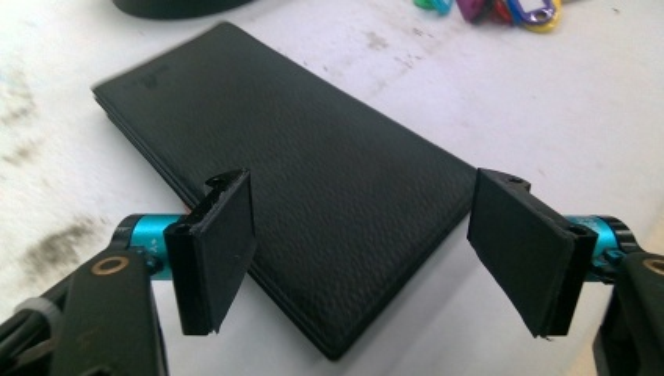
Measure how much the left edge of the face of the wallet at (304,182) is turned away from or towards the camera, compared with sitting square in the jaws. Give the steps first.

Normal (right, down, forward): [-0.01, -0.55, -0.84]
Line between the fingertips: [1.00, 0.00, 0.00]
Result: 0°

